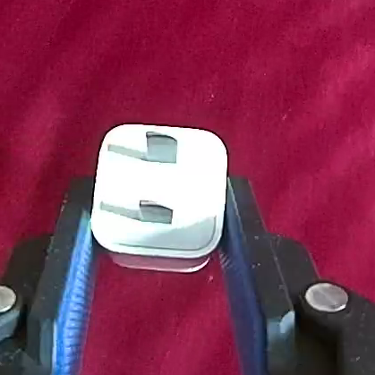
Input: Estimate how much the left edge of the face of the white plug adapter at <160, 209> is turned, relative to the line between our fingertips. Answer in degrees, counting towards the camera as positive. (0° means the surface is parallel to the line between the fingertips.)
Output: -5
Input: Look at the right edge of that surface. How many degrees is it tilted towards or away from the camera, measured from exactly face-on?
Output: Towards by 5 degrees.
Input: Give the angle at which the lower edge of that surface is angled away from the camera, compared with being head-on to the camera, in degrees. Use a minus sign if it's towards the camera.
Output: -5
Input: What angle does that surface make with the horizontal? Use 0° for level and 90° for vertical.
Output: 3 degrees.
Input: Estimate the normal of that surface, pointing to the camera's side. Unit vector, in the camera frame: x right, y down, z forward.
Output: x=-0.04, y=-0.13, z=-0.99
